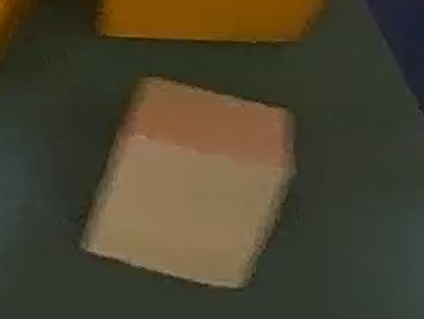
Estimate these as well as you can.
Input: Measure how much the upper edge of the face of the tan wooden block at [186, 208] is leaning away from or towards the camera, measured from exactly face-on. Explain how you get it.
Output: Normal (right, down, forward): x=-0.06, y=0.45, z=-0.89
Result: 30° towards the camera
